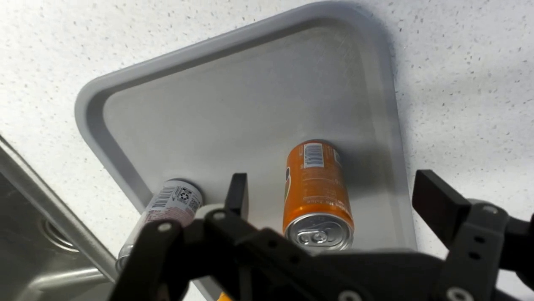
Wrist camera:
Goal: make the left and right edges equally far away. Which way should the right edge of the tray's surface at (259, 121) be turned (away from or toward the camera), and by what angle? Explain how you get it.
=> Normal (right, down, forward): x=-0.09, y=0.55, z=-0.83
Result: Turn it 7° away from the camera
